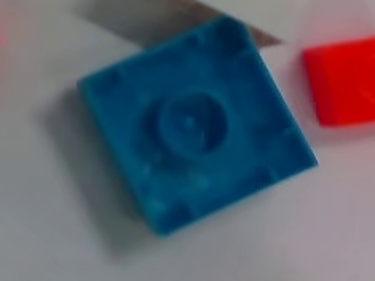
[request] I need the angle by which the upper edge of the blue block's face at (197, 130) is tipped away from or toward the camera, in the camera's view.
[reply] toward by 4°
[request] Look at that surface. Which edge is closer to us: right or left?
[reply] left
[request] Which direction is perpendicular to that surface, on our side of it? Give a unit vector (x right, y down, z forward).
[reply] x=0.17, y=0.08, z=-0.98
